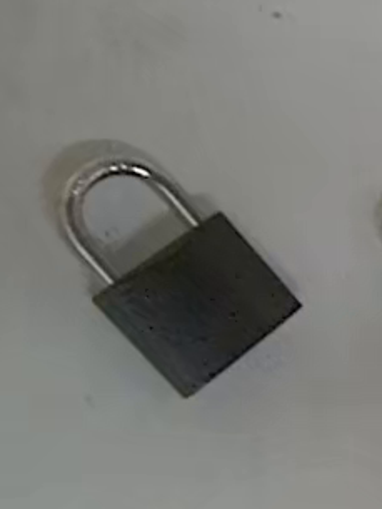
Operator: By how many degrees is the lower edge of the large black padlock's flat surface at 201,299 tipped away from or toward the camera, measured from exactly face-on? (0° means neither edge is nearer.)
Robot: toward the camera by 10 degrees
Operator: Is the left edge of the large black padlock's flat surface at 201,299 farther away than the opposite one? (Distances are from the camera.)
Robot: nope
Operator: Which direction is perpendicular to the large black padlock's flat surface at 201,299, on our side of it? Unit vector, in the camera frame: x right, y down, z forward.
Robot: [0.26, -0.19, -0.94]
